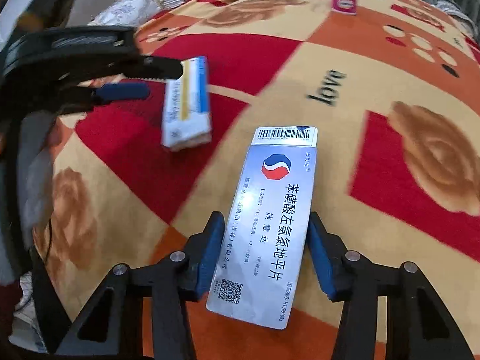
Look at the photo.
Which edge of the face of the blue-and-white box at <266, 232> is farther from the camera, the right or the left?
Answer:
The left edge
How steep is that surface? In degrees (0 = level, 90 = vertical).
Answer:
4 deg
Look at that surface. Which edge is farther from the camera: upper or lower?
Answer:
The upper edge
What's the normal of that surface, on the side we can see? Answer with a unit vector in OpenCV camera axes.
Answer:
[-0.29, -0.44, -0.85]
